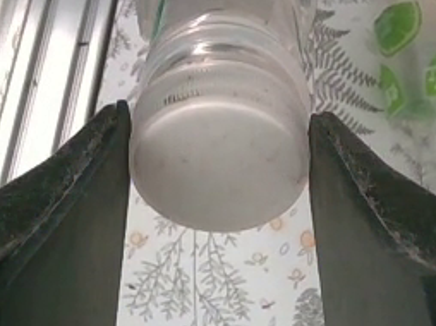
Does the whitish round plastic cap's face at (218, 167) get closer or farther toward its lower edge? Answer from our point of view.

Farther

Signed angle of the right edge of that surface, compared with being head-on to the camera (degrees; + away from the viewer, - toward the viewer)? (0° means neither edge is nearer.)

2

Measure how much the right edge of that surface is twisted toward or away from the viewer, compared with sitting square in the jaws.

3° away

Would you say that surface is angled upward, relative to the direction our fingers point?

Yes

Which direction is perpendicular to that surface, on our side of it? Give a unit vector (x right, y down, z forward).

(0.03, 0.61, -0.79)

